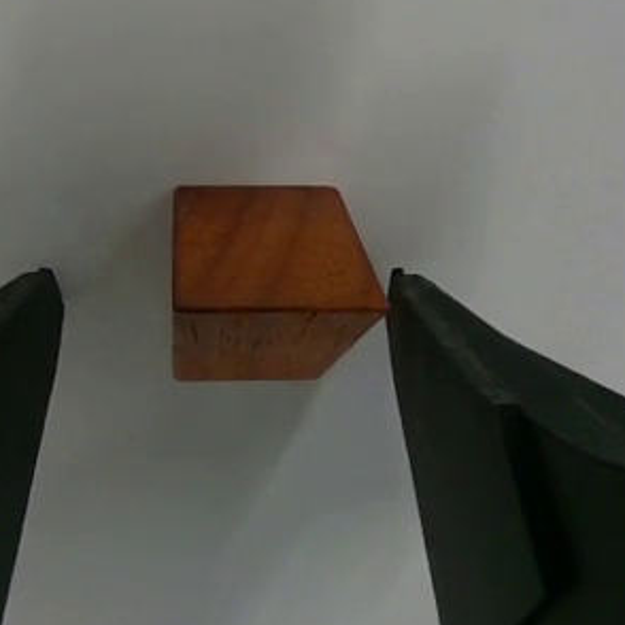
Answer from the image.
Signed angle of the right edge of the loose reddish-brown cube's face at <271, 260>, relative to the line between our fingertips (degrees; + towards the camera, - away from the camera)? -3
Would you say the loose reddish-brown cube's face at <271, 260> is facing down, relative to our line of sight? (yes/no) No
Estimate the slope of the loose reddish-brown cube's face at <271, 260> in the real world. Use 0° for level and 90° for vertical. 83 degrees
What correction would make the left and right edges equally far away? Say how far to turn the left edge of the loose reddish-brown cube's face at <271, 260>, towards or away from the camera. Turn it away from the camera by 5 degrees
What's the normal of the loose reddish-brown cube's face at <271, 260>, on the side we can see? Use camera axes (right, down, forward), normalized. (0.08, -0.78, -0.62)
